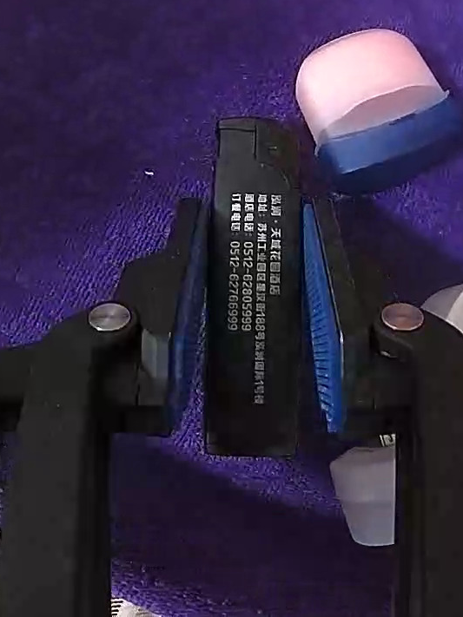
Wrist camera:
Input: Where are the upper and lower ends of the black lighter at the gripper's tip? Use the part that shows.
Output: (255, 117) and (254, 459)
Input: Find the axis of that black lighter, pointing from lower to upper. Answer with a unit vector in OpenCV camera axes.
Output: x=0.01, y=-1.00, z=-0.01
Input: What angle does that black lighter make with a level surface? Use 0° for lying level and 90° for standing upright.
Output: 1°
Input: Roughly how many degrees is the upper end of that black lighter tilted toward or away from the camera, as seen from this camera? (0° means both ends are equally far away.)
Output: away by 2°
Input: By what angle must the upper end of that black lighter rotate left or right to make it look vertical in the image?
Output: 0°
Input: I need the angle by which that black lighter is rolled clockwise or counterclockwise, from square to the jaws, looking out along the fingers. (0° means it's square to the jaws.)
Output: 0°
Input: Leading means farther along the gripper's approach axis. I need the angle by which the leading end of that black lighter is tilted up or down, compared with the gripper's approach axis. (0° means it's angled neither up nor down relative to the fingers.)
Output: up by 51°
